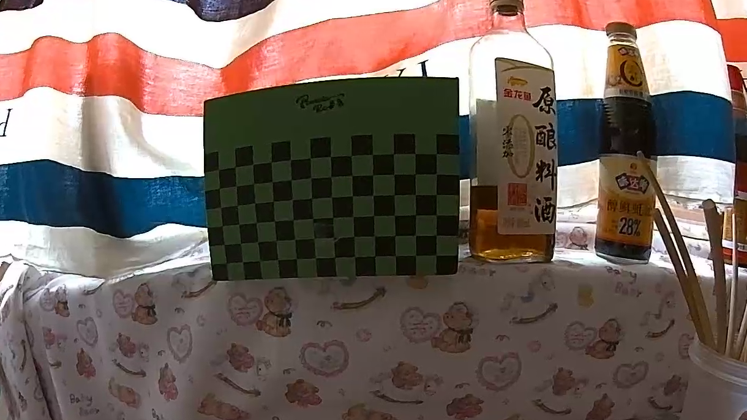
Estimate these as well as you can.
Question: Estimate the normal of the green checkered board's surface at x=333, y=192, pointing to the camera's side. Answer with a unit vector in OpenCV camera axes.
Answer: (-0.06, 0.07, -1.00)

